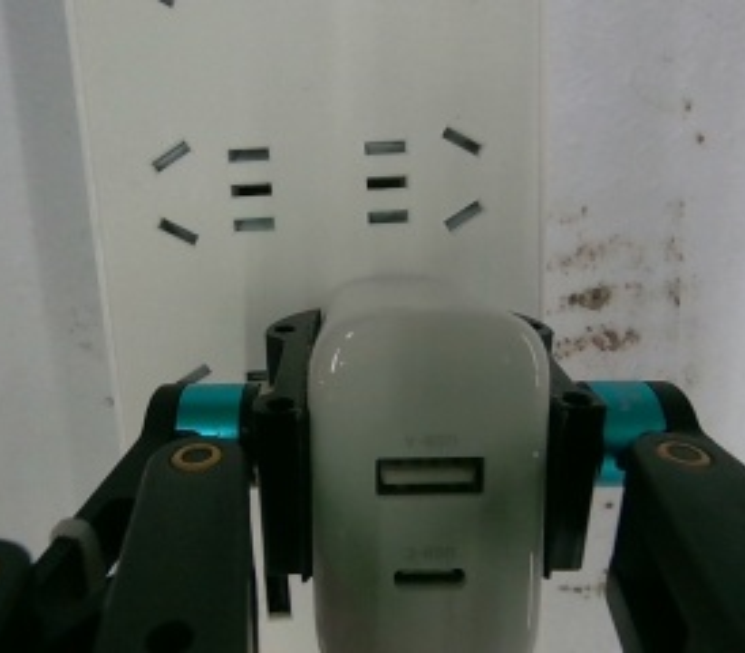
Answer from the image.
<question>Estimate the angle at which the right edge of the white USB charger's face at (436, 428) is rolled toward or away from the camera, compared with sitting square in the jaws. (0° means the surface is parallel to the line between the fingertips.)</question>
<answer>0°</answer>
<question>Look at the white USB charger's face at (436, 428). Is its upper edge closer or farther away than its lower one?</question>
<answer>closer</answer>
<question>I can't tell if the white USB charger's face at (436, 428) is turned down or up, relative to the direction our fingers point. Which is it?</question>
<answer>up</answer>
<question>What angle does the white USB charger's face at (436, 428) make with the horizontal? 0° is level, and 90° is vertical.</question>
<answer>1°</answer>
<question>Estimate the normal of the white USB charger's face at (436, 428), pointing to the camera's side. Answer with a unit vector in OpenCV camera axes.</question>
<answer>[0.06, 0.17, -0.98]</answer>
